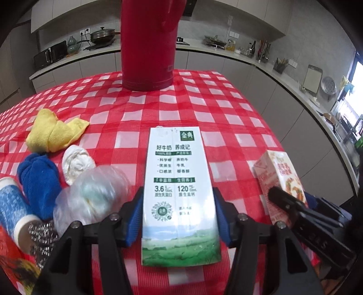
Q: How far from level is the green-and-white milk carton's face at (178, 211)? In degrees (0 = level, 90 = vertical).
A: 5 degrees.
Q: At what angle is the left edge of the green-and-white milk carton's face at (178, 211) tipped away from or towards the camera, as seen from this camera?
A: Towards by 1 degree.
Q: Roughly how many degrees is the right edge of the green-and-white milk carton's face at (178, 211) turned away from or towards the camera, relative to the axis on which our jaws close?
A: 0 degrees.
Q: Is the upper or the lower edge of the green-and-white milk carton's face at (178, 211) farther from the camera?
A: Upper.
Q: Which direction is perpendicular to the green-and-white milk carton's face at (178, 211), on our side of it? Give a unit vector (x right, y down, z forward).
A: x=0.03, y=-0.65, z=-0.76
